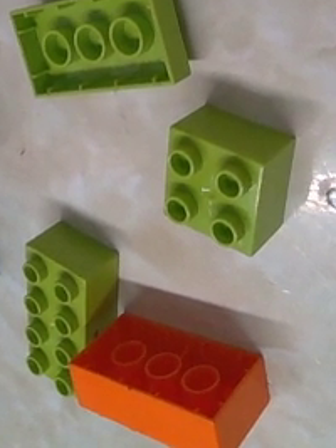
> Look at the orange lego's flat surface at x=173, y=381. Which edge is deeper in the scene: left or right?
The left edge
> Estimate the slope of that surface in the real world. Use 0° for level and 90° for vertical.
89 degrees
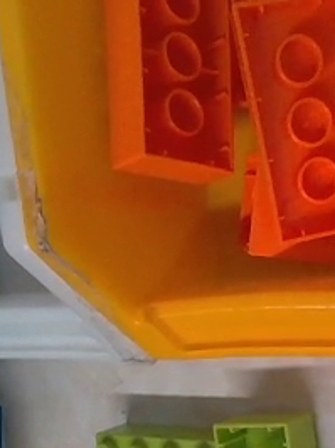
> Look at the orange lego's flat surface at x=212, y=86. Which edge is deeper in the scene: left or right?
The right edge
